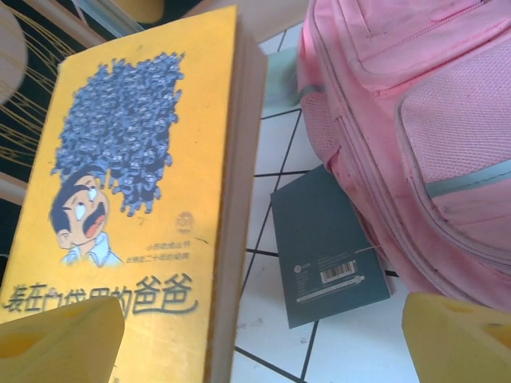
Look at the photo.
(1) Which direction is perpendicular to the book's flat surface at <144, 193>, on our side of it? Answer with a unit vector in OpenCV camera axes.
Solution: (-0.41, -0.20, -0.89)
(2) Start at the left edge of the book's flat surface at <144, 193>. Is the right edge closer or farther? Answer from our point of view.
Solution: closer
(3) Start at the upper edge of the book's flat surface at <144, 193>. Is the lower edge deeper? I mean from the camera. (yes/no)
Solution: no
